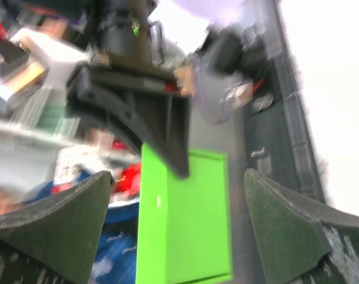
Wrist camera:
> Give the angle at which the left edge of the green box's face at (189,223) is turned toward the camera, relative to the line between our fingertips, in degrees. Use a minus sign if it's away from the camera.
36
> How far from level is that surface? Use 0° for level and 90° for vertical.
86°
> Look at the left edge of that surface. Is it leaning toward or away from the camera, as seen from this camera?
toward
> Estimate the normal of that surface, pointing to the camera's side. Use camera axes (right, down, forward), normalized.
x=0.55, y=-0.24, z=-0.80
